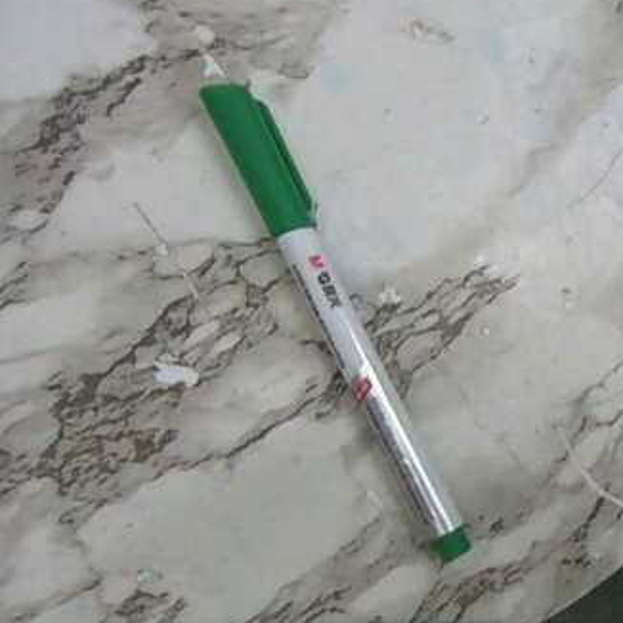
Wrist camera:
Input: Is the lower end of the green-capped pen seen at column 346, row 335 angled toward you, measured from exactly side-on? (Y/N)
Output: Y
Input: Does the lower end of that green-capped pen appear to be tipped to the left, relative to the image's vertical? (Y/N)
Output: N
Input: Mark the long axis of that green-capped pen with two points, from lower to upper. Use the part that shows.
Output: column 456, row 557 and column 222, row 80
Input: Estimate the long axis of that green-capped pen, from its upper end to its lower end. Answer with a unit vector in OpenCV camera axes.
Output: [0.37, 0.91, -0.19]
